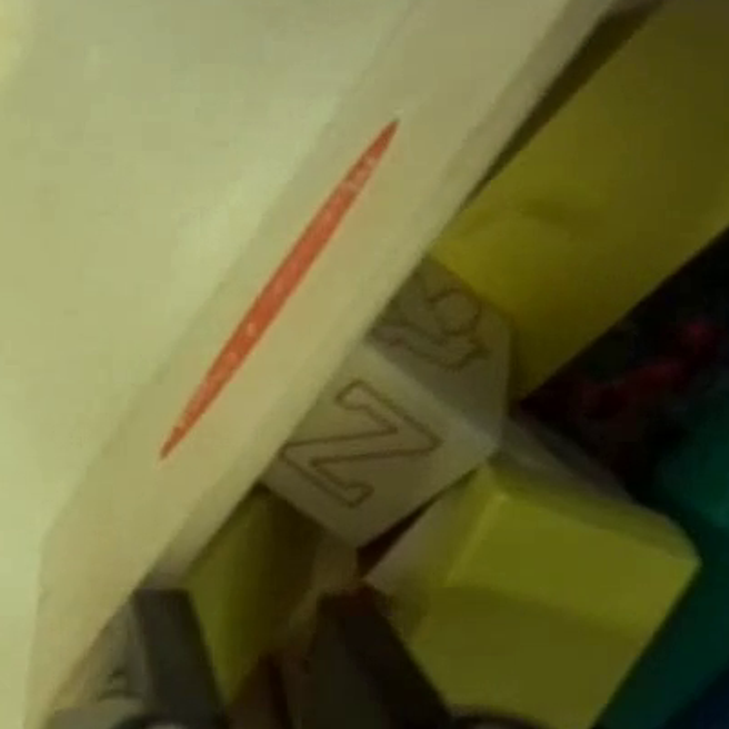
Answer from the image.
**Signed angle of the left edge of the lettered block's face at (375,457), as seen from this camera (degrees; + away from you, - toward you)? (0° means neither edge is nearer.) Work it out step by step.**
Normal (right, down, forward): [-0.05, 0.46, -0.89]
Result: 3

